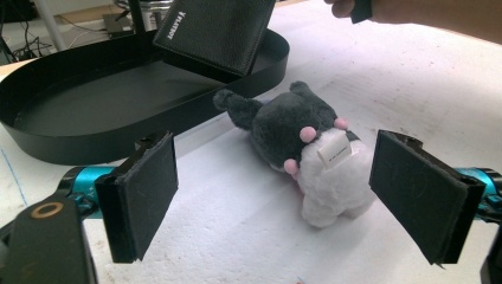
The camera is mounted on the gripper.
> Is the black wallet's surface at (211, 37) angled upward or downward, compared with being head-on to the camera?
upward
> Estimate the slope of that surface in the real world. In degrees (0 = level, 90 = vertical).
43 degrees
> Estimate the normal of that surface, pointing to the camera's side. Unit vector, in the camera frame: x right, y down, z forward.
x=0.11, y=-0.07, z=-0.99
